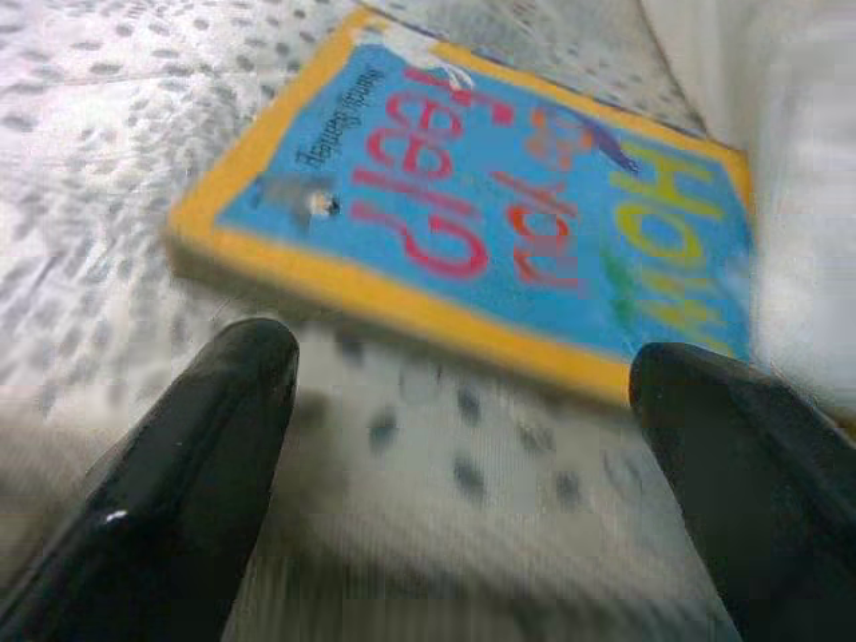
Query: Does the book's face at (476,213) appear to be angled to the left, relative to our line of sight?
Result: Nope.
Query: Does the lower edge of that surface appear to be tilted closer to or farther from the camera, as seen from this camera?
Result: Closer.
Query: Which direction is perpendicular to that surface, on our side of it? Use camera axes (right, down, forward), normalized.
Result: [0.22, -0.64, -0.73]
